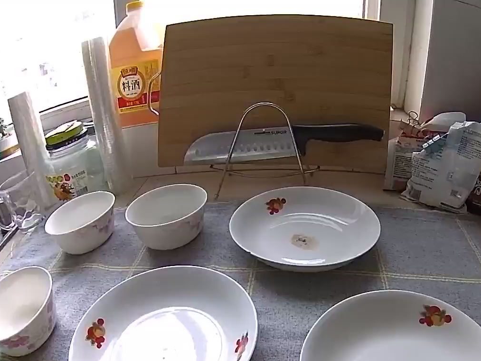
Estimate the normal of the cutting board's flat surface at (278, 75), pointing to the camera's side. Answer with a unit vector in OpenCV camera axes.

[-0.18, 0.05, -0.98]

